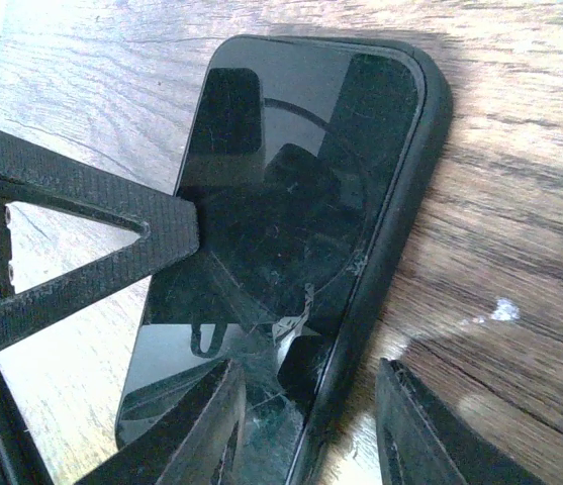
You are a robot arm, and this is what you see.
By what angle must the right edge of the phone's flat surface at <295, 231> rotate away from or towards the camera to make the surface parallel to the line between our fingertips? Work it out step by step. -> Normal (right, down, forward): x=-0.61, y=-0.07, z=-0.79
Line between the fingertips: x=1.00, y=0.00, z=-0.07
Result: turn it 34 degrees away from the camera
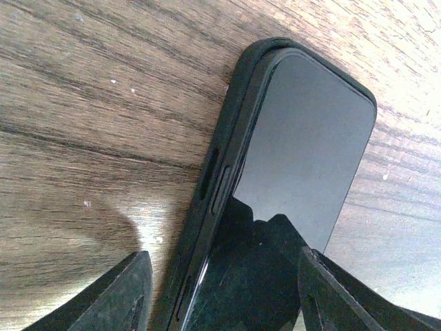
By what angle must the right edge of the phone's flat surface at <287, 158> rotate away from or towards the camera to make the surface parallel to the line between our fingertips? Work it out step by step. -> Normal (right, down, forward): x=0.47, y=0.24, z=-0.85
Line between the fingertips: x=1.00, y=-0.01, z=-0.02
Result: turn it 29 degrees towards the camera
